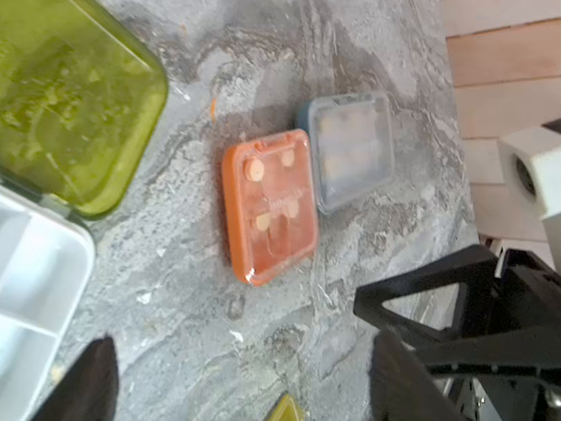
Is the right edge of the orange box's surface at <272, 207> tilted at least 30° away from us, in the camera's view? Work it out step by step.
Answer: Normal (right, down, forward): x=0.78, y=0.08, z=-0.62
Result: Yes.
